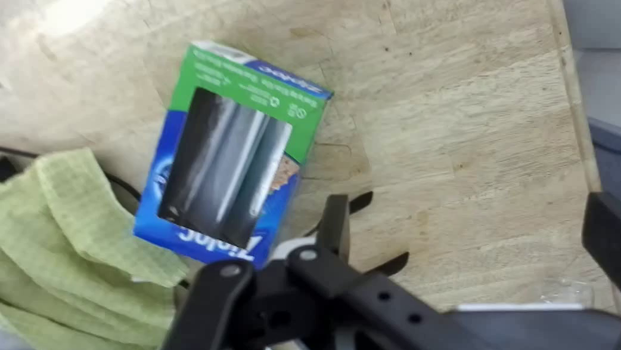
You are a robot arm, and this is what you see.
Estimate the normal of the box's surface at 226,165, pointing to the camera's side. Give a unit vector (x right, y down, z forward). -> x=-0.13, y=0.30, z=-0.94
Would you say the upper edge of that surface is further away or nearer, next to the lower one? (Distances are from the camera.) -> nearer
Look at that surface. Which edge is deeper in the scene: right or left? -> left
